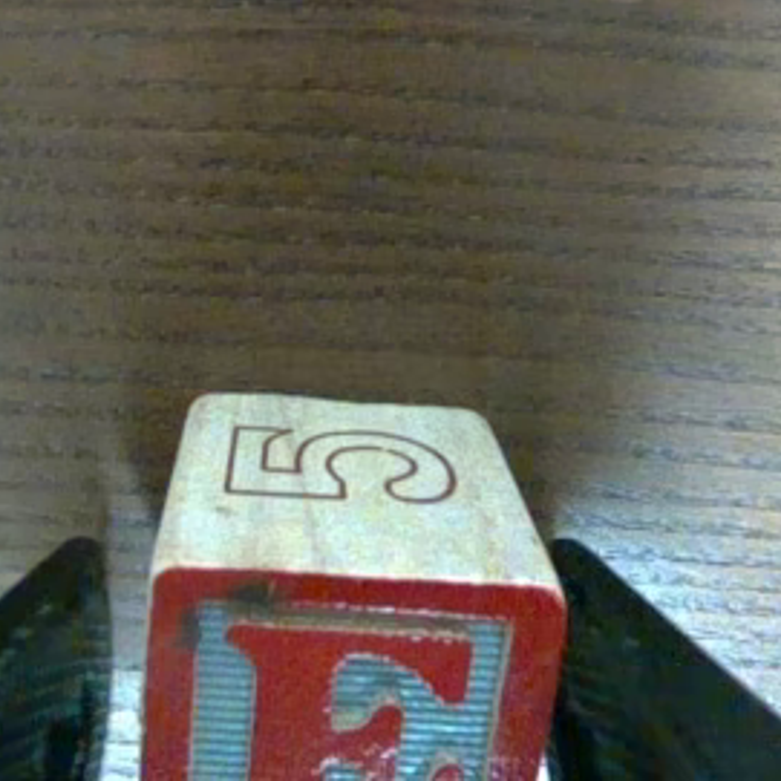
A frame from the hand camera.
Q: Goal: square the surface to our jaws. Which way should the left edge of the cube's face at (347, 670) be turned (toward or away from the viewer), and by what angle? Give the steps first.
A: Normal (right, down, forward): (0.11, 0.36, -0.92)
Line between the fingertips: (1.00, 0.00, 0.09)
Result: turn it away from the viewer by 2°
